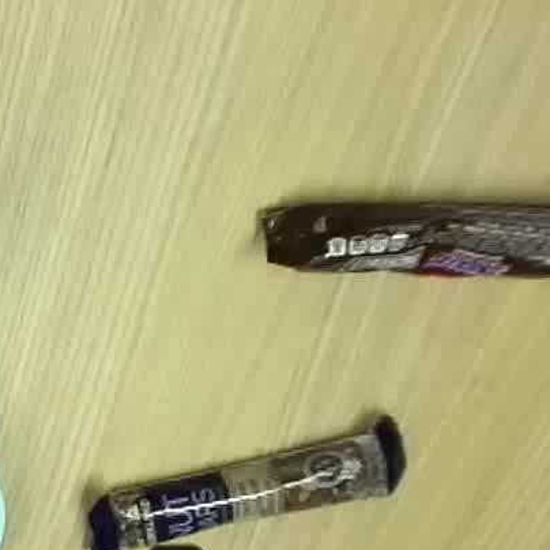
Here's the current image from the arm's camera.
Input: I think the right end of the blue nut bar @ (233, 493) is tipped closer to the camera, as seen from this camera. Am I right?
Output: no
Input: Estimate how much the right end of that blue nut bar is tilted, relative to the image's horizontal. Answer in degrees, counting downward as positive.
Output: -13
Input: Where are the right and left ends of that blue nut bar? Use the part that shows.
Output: (408, 453) and (81, 528)
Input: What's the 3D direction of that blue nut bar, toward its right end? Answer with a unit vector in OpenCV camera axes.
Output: x=0.92, y=-0.24, z=0.31
